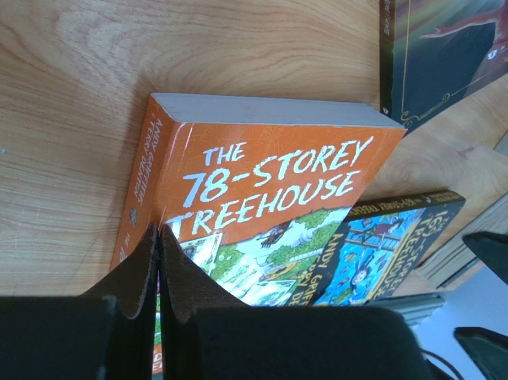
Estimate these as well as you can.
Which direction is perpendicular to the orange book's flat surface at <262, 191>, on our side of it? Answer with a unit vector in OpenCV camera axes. [0.56, 0.60, -0.57]
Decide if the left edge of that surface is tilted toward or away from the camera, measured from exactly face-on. toward the camera
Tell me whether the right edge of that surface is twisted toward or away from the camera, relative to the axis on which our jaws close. away from the camera
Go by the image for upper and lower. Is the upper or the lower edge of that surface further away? the lower edge
